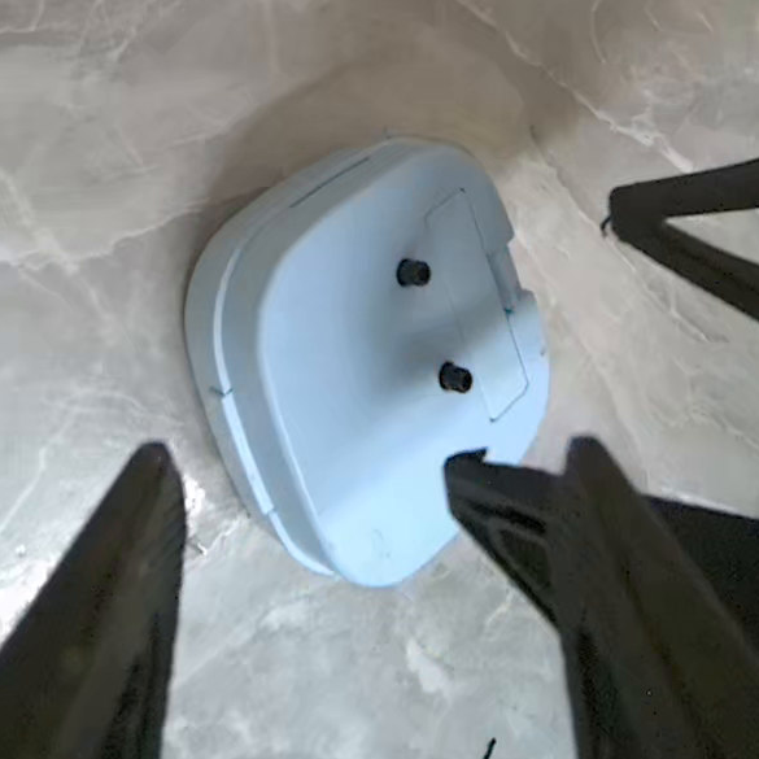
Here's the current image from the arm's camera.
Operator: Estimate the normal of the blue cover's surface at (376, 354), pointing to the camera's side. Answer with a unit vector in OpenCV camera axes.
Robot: x=0.61, y=0.15, z=-0.78
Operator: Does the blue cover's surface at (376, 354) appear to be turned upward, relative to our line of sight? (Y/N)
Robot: N
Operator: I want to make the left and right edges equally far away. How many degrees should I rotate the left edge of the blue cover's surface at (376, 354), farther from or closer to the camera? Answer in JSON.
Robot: {"turn": "farther", "degrees": 38}
